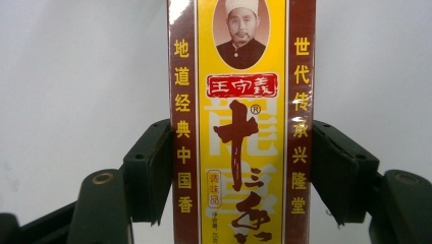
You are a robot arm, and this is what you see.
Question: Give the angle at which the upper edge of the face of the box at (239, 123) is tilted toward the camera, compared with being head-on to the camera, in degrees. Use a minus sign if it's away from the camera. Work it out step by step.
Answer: Normal (right, down, forward): [-0.05, 0.09, -0.99]
Result: 5

